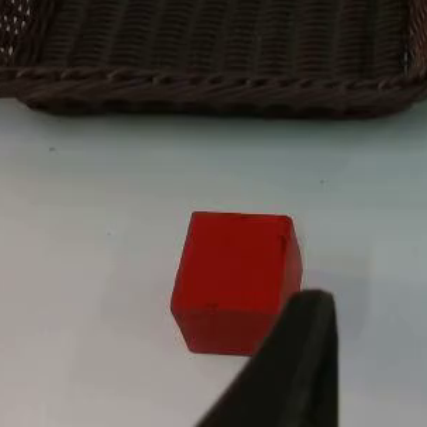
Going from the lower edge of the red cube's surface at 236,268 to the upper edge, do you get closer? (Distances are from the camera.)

no

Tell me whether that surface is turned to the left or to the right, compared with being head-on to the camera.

left

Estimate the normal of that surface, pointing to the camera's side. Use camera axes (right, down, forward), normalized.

[-0.22, -0.52, -0.83]

